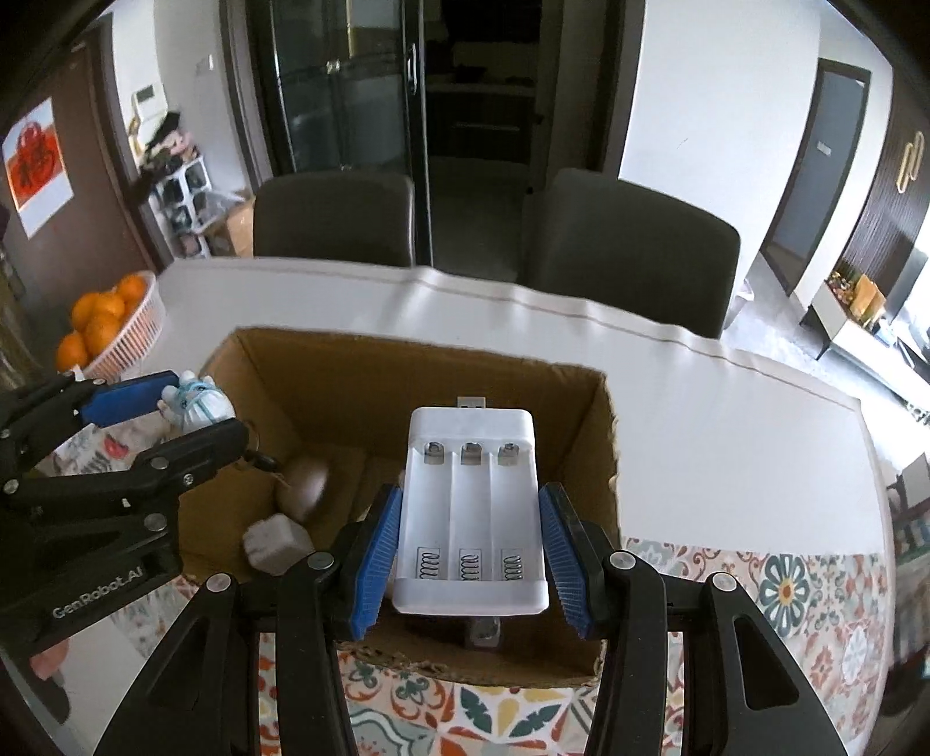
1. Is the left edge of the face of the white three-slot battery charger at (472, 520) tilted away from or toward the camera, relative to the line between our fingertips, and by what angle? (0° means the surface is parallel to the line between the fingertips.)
1° toward the camera
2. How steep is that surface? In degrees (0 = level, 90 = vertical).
8°
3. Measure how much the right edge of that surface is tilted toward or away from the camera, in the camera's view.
2° away from the camera
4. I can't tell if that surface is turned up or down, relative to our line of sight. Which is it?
up
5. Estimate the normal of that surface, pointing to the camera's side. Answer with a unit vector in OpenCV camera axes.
(0.02, -0.72, -0.69)
